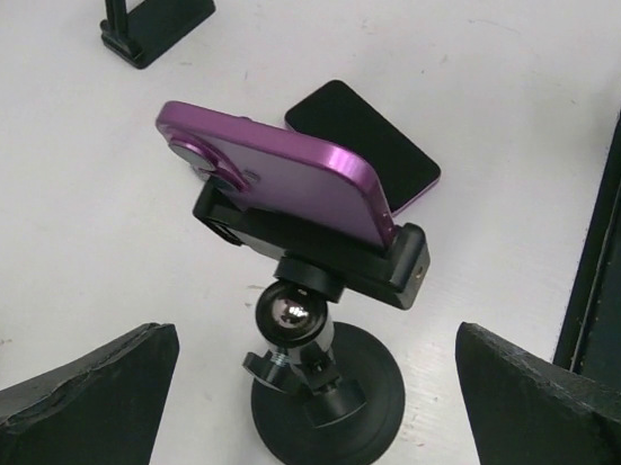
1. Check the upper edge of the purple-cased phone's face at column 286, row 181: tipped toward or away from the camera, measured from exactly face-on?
Toward
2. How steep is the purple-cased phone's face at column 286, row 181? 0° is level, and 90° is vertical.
83°
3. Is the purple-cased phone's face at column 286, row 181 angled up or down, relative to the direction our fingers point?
Down
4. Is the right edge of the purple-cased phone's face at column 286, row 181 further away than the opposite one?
No
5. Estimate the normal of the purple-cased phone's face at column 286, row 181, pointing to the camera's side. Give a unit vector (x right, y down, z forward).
[-0.41, 0.87, -0.26]
